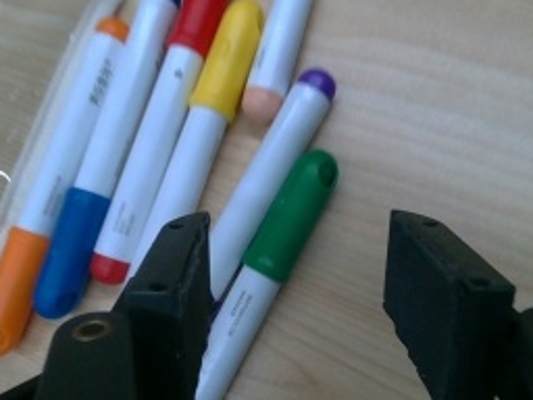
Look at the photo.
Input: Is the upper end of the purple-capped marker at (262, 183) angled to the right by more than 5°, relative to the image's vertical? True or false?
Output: true
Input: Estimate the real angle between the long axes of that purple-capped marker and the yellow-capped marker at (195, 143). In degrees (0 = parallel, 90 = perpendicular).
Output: 7°
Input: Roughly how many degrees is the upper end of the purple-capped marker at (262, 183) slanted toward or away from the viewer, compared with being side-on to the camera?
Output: 10° away
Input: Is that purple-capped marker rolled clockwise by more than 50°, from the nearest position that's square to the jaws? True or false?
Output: false
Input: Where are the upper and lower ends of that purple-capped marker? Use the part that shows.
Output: (324, 71) and (201, 292)
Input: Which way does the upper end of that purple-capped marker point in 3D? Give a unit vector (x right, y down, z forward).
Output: (0.48, -0.87, 0.14)
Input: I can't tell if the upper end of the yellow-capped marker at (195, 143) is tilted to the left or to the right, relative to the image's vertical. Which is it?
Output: right
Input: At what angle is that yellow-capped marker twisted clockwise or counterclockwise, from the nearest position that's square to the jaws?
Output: 23° CW
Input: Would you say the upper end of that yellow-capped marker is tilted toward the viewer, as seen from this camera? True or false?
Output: false
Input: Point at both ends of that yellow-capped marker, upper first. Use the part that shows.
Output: (256, 0) and (137, 278)
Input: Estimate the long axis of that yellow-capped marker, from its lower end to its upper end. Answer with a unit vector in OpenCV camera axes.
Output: (0.37, -0.92, 0.12)
